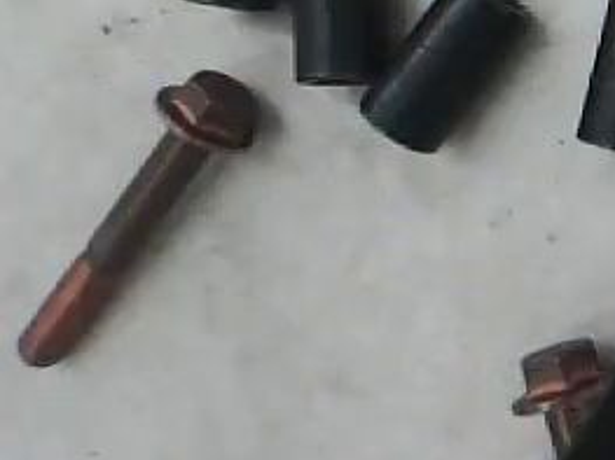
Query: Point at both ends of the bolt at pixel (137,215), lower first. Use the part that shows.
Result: (33,366) and (232,79)
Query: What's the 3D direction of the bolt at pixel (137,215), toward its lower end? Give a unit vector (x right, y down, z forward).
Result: (-0.49, 0.74, 0.47)
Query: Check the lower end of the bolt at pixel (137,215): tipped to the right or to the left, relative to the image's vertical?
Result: Left
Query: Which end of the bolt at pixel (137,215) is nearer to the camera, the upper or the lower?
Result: Upper
